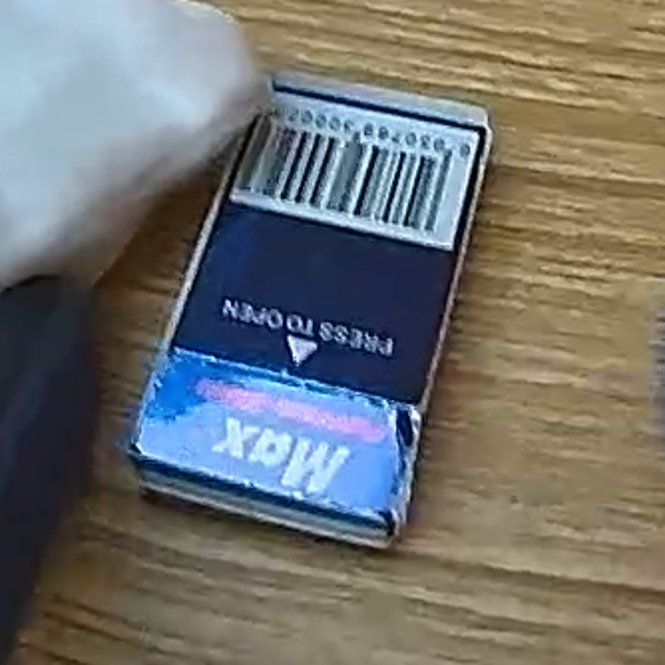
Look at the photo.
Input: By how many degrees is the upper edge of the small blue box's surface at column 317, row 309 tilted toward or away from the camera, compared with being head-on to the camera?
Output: Away by 24 degrees.
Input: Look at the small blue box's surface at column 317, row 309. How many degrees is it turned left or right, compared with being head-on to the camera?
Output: Left by 2 degrees.
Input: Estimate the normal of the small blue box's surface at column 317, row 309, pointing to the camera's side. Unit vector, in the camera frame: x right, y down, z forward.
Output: x=-0.03, y=-0.38, z=-0.92
